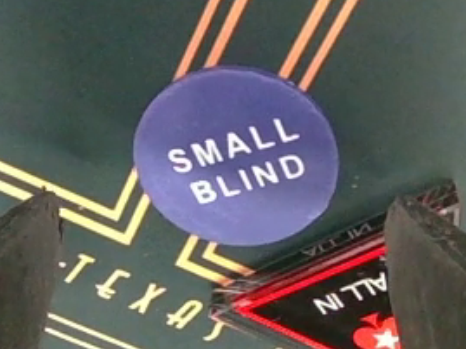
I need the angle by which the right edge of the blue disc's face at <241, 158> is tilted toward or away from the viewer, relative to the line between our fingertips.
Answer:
toward the viewer by 7°
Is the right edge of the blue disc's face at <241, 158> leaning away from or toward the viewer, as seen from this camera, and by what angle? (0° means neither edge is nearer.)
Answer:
toward the viewer by 7°
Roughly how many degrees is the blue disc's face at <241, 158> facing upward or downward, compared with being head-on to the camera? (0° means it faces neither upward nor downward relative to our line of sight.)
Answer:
downward by 32°
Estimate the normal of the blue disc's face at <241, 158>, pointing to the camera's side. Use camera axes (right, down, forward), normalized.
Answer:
[-0.11, 0.54, -0.83]
